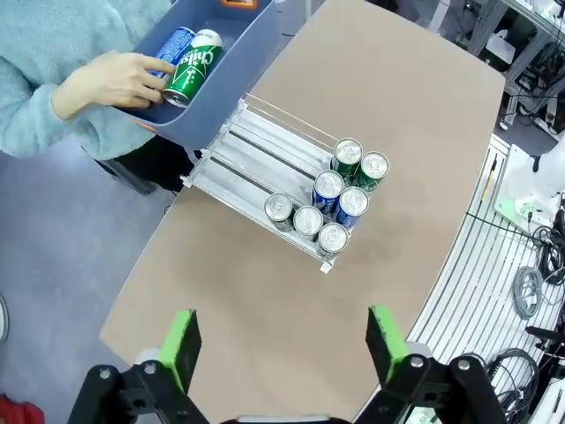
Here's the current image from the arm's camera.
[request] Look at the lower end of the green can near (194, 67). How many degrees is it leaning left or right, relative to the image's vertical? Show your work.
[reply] Ends: lower (173, 104); upper (216, 32)
Result: 31° left
